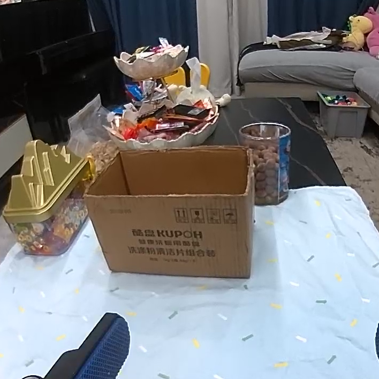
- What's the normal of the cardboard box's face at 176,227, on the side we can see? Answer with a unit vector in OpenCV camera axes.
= x=-0.21, y=0.54, z=-0.82
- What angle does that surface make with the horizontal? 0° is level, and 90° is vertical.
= 90°
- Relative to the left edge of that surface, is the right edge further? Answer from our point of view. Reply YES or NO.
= NO
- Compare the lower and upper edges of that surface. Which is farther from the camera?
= The lower edge
